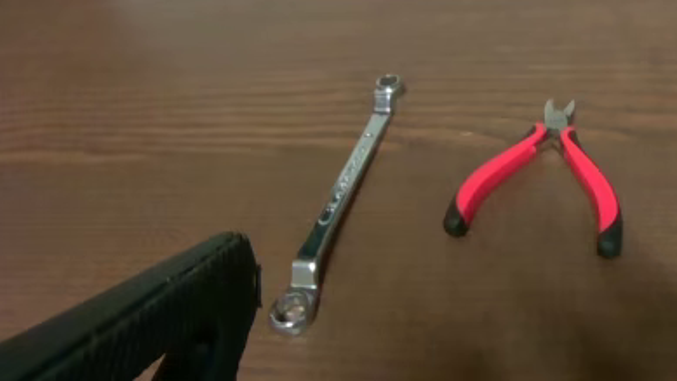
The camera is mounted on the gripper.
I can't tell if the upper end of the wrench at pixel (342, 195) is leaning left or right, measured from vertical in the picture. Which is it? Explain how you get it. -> Ends: upper (398, 76); lower (278, 332)
Result: Right.
